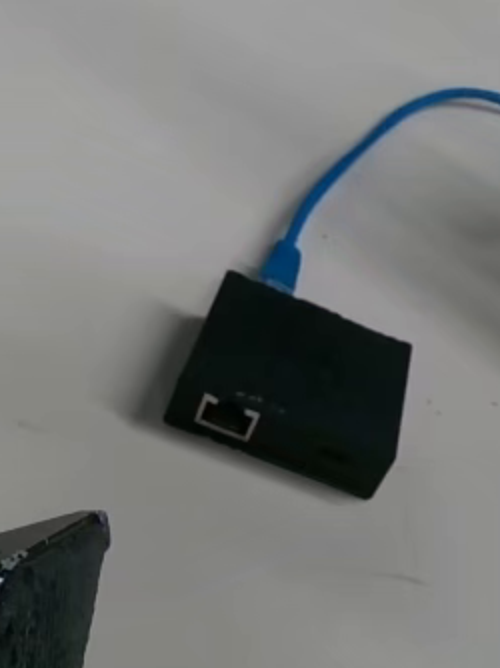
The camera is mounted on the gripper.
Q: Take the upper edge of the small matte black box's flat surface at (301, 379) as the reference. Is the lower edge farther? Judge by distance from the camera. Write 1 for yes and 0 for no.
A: 0
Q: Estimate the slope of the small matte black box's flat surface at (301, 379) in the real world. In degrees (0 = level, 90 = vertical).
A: 1 deg.
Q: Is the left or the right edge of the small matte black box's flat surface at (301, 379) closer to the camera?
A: Left.
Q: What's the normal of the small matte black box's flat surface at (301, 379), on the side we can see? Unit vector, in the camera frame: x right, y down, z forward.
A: (0.28, -0.69, -0.67)
